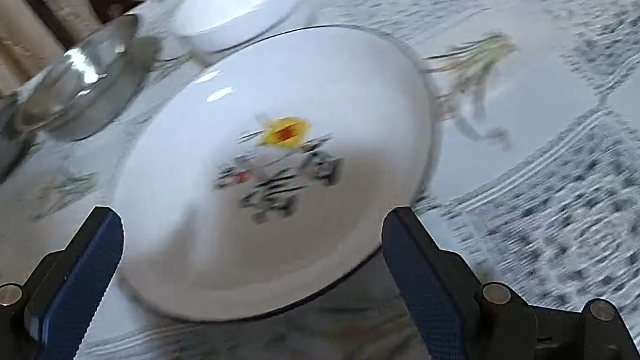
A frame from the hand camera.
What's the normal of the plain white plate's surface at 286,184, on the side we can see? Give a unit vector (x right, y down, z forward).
[-0.36, -0.53, -0.77]

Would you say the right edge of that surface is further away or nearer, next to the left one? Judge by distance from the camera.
Nearer.

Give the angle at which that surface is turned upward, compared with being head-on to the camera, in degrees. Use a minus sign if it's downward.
35

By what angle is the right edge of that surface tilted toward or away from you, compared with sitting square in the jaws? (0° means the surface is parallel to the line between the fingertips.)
Toward me by 28°.

